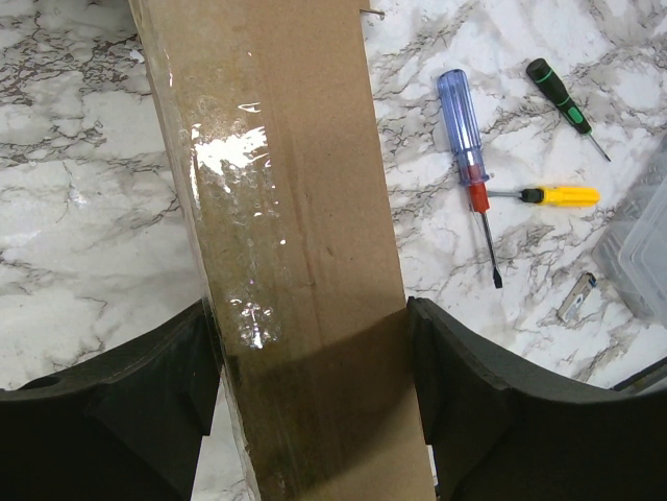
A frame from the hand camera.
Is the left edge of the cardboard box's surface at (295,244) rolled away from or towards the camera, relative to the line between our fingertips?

towards the camera

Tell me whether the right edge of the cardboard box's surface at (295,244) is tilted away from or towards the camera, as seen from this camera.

away from the camera

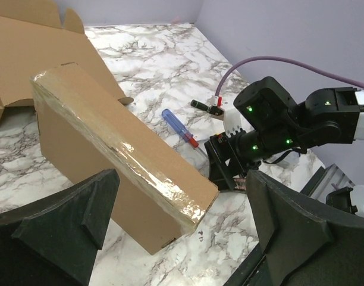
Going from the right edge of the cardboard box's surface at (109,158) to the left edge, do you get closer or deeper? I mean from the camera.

deeper

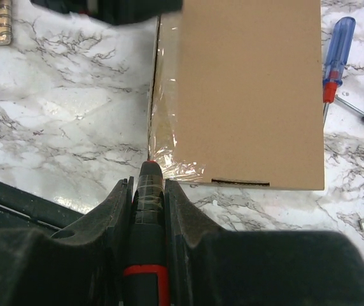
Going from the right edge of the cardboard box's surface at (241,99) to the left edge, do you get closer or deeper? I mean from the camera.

closer

